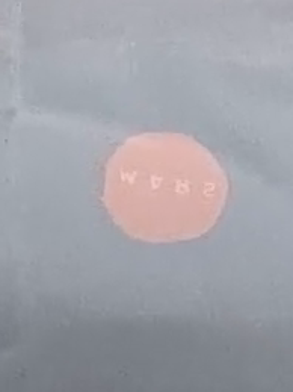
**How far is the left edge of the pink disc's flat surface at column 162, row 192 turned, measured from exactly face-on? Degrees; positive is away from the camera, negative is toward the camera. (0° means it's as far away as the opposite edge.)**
5

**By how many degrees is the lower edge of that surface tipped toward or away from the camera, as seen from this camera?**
toward the camera by 24°

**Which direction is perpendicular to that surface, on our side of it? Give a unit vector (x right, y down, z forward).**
[-0.10, -0.40, -0.91]

